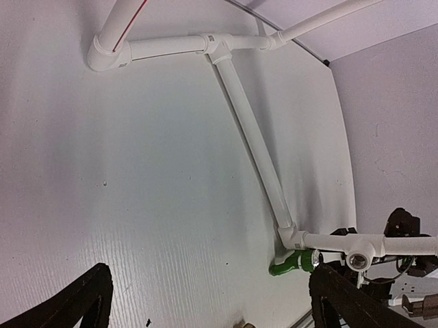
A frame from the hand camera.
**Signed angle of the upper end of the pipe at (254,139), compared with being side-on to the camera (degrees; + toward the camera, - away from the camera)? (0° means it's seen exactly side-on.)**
8

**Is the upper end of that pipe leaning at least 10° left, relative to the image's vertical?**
yes

